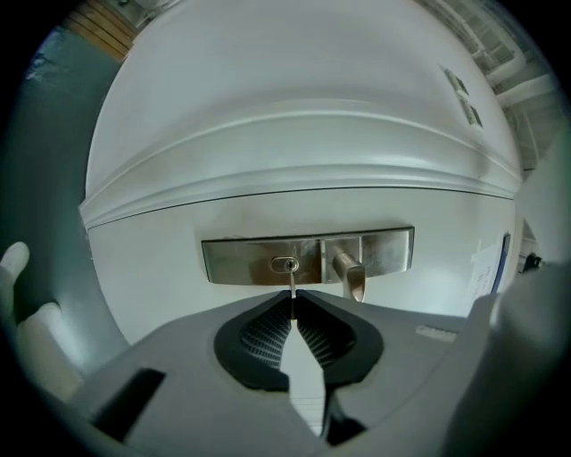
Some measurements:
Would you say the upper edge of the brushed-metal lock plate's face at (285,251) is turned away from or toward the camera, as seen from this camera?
toward
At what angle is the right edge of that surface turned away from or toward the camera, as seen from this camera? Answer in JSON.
{"direction": "toward", "degrees": 4}
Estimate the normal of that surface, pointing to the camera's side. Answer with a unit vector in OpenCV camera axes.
x=-0.07, y=0.14, z=-0.99
